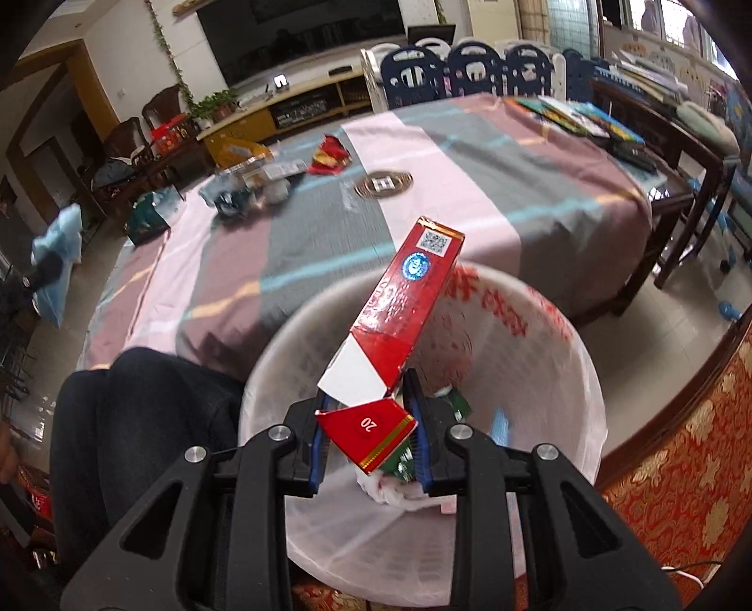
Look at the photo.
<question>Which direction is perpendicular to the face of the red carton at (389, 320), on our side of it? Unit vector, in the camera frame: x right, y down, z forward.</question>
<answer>[-0.13, -0.52, -0.85]</answer>
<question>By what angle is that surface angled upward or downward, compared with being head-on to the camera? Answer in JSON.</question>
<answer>{"direction": "up", "degrees": 28}</answer>
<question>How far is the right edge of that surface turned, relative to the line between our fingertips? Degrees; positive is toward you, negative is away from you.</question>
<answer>8</answer>
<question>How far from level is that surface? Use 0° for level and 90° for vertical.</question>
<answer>6 degrees</answer>
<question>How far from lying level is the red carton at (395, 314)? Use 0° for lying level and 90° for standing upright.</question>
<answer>1 degree</answer>
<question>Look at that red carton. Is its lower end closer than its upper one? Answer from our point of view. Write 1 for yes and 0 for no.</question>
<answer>1</answer>
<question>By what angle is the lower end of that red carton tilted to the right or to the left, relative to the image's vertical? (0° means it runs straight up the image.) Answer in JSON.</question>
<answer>{"direction": "left", "degrees": 30}</answer>
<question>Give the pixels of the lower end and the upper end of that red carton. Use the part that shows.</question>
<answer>(342, 404) and (446, 224)</answer>
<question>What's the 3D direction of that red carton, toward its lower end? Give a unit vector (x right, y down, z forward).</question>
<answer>[-0.48, 0.78, -0.40]</answer>
